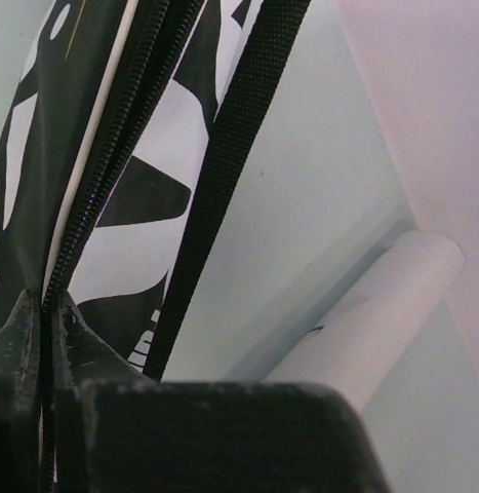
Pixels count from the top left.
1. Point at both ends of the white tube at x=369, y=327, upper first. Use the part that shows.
x=449, y=238 and x=298, y=406
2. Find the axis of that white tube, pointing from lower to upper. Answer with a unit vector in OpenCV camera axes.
(0.54, -0.43, 0.72)
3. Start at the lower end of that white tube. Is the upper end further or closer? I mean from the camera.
further
